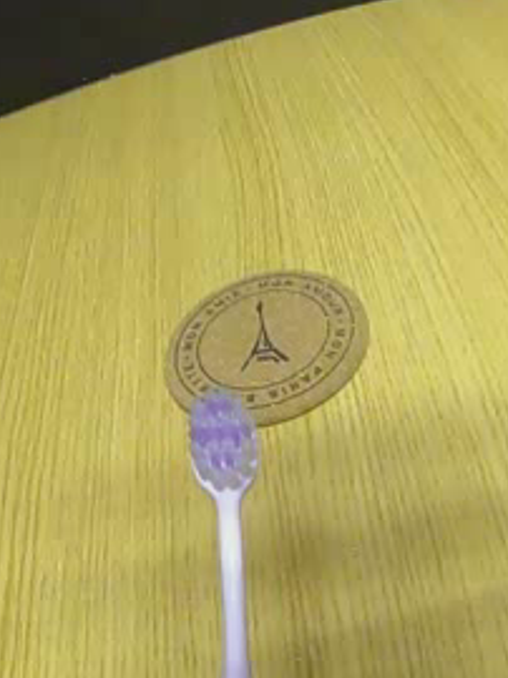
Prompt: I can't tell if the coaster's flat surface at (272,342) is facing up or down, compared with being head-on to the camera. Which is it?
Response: up

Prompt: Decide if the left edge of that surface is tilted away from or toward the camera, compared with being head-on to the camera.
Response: away from the camera

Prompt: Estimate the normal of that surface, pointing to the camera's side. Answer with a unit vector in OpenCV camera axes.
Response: x=-0.33, y=-0.65, z=-0.69

